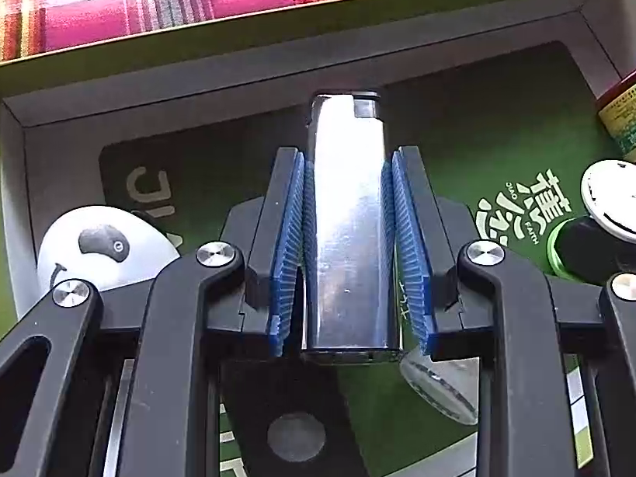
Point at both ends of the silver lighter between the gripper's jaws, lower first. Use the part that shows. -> (x=351, y=363) and (x=345, y=93)
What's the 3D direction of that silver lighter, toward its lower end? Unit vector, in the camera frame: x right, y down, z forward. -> [-0.01, 0.92, -0.38]
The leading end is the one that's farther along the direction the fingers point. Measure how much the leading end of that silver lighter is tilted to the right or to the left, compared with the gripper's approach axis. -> 1° to the left
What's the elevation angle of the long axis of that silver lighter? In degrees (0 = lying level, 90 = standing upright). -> 9°
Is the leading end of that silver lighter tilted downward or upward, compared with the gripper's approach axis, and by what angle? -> 28° upward
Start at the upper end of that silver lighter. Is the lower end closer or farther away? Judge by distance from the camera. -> Closer
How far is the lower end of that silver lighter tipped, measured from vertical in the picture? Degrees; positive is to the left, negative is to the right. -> -1
